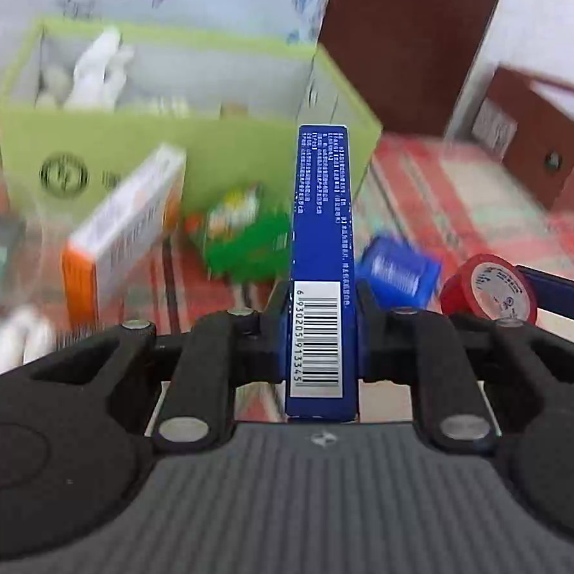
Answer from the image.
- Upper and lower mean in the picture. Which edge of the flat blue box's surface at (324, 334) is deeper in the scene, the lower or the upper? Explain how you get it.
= Normal (right, down, forward): (-0.05, -0.60, -0.80)
Result: Upper
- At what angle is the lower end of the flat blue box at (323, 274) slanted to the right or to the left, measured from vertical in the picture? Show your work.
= Ends: lower (322, 422); upper (323, 124)
Result: 0 deg
